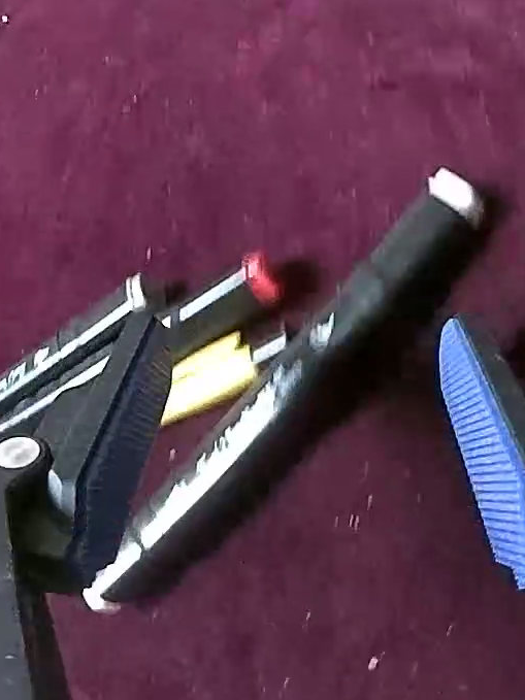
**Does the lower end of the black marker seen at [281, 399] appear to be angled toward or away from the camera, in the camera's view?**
away

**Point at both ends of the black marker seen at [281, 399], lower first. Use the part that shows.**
[89, 605] and [460, 177]

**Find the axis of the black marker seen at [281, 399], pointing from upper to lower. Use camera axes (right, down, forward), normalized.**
x=-0.63, y=0.76, z=0.18

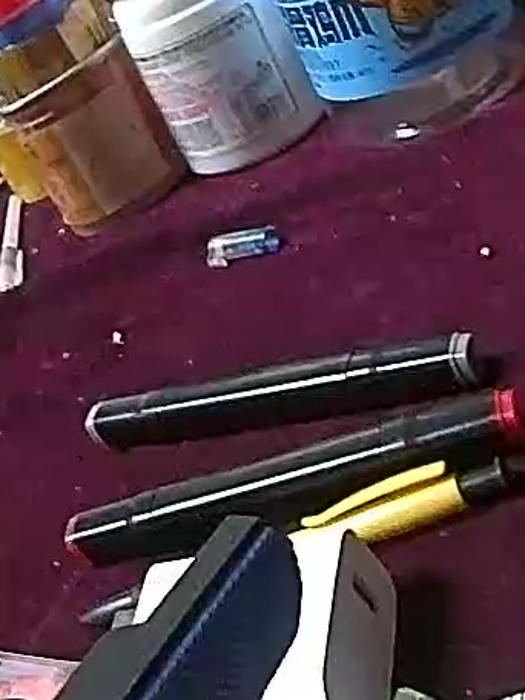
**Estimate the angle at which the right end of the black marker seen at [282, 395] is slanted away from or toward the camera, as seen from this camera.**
35 deg toward

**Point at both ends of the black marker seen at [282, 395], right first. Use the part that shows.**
[480, 358] and [86, 431]

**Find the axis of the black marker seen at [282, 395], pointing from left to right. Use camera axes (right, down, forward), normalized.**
x=0.81, y=-0.17, z=-0.56

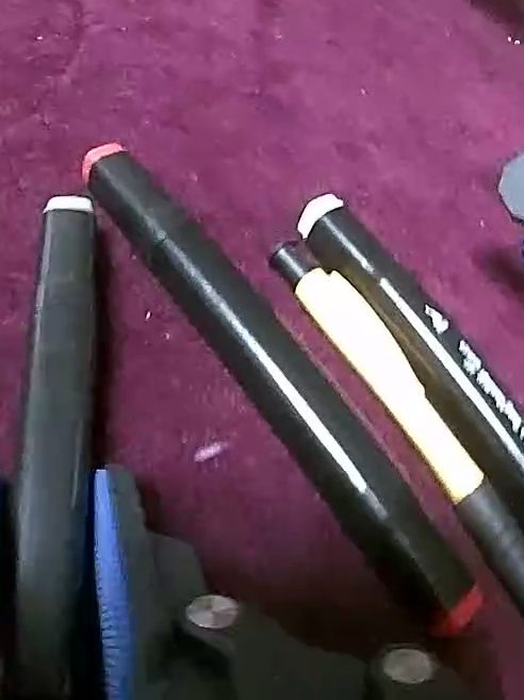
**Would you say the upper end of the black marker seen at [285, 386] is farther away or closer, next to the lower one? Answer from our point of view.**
farther away

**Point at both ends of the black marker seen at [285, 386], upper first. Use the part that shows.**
[91, 151] and [457, 632]

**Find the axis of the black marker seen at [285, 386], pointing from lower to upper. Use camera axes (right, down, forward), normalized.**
x=-0.61, y=-0.76, z=0.24

